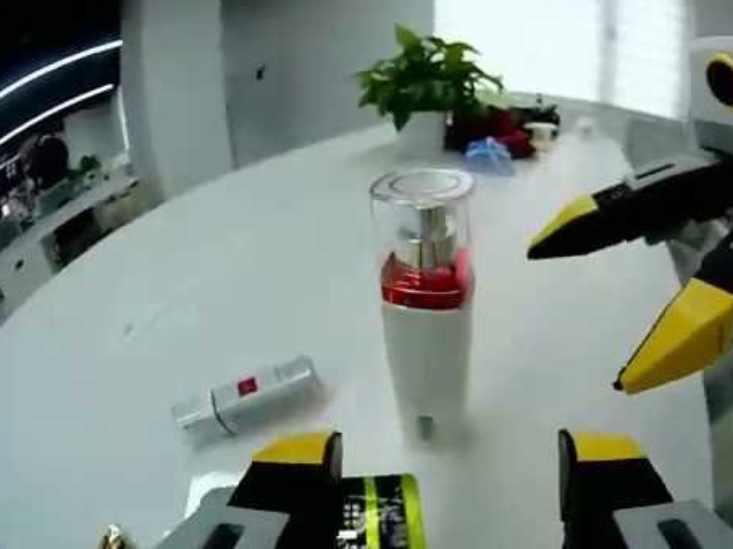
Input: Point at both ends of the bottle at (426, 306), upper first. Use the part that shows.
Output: (418, 169) and (435, 442)
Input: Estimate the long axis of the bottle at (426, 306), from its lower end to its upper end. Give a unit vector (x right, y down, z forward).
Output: (-0.13, -0.89, -0.43)
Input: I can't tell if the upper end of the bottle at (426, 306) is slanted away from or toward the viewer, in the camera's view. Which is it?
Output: toward
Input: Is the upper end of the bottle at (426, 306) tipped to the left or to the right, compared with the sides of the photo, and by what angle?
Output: left by 4 deg
